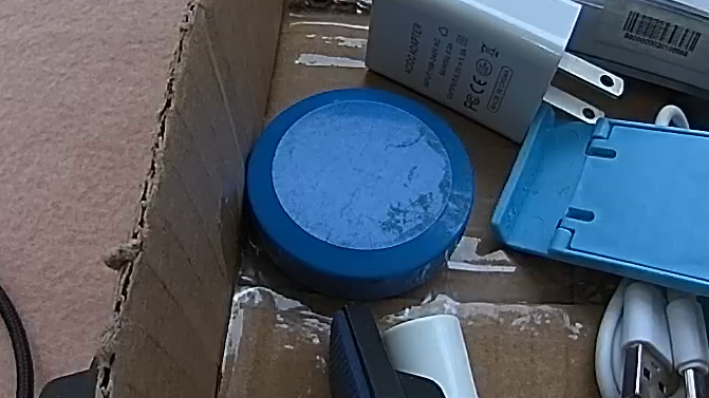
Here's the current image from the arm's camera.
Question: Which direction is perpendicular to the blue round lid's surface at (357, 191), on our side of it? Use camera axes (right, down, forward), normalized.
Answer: (0.10, -0.51, -0.85)

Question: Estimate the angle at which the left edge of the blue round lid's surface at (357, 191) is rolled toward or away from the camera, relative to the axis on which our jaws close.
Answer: Away from the camera by 3 degrees

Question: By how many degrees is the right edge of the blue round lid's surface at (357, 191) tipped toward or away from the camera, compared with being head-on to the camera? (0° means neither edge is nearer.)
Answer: Away from the camera by 7 degrees

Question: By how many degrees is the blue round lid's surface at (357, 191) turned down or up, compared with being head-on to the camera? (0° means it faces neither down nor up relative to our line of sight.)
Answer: Up by 32 degrees

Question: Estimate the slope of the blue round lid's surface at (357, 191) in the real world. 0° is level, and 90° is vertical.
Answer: 2 degrees

